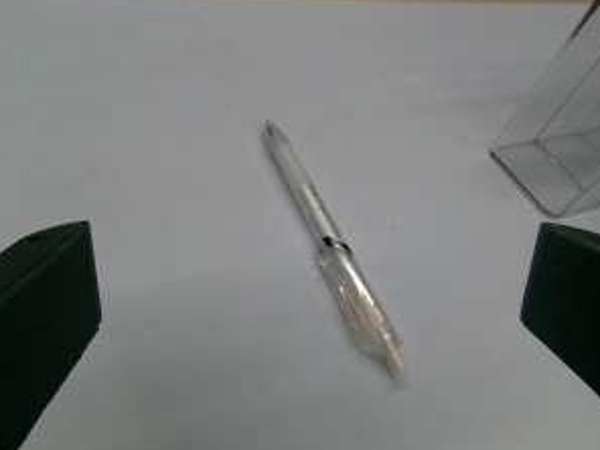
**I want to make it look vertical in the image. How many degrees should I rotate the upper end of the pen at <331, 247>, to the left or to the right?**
Turn it right by 26 deg

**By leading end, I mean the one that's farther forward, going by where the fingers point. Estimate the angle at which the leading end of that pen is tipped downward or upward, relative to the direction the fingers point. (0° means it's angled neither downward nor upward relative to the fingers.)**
Up by 40 deg

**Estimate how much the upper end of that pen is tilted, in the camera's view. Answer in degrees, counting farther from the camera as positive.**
29

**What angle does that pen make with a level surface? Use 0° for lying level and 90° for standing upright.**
1 deg

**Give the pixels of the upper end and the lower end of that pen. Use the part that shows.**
<269, 120> and <396, 381>

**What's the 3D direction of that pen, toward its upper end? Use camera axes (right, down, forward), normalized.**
(-0.36, -0.79, 0.50)

